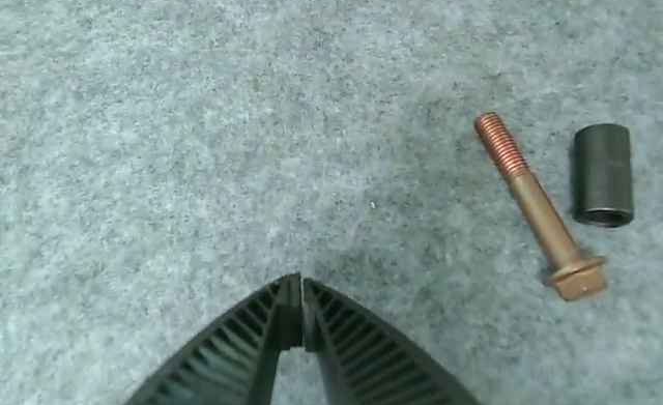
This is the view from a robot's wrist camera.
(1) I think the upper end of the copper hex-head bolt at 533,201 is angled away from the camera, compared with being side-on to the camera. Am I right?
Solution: yes
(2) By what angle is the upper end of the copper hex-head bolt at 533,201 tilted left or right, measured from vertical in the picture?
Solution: left by 29°
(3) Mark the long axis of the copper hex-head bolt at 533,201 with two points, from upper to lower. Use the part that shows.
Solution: 484,113 and 585,295
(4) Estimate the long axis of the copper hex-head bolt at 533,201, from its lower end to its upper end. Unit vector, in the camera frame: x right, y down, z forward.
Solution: (-0.29, -0.85, 0.44)
